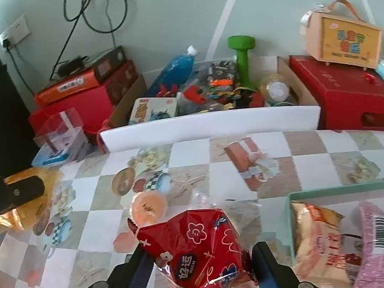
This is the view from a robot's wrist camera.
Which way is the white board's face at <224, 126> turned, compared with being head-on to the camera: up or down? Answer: Down.
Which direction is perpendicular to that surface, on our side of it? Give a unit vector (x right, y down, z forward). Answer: x=-0.12, y=0.38, z=-0.92
